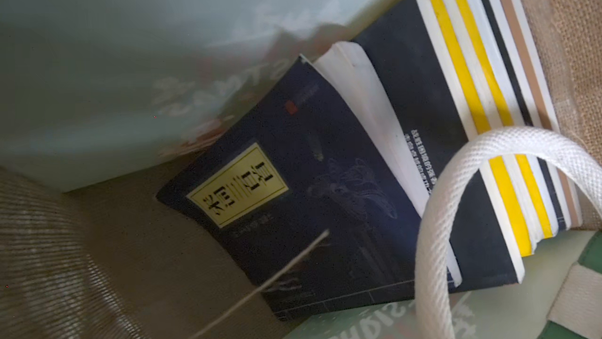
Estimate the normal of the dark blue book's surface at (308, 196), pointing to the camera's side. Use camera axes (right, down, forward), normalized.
[-0.65, 0.40, -0.65]

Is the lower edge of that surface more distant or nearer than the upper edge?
more distant

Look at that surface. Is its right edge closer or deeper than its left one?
closer

